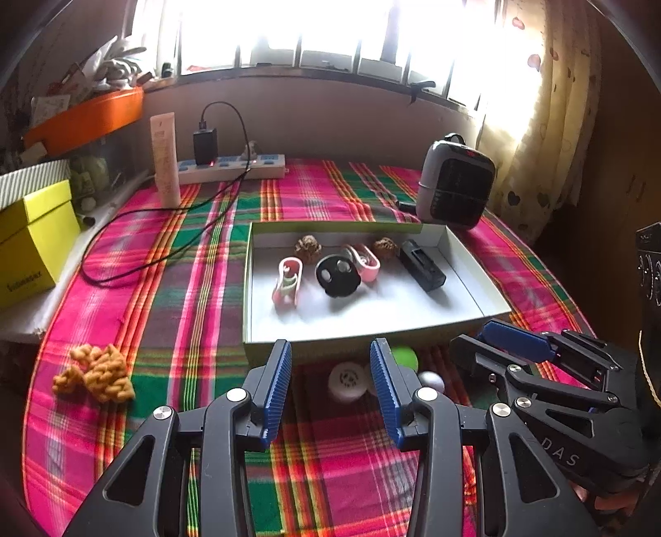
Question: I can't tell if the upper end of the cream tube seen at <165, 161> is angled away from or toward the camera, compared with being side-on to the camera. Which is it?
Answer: Toward the camera

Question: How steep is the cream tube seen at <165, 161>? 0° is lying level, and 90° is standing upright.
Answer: 84°

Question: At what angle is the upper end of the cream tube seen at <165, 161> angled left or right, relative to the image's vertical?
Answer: 6° left

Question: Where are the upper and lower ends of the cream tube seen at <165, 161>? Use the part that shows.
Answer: <162, 113> and <171, 209>

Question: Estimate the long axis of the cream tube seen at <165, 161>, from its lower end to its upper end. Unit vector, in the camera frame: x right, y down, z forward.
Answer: (0.10, -0.81, -0.58)

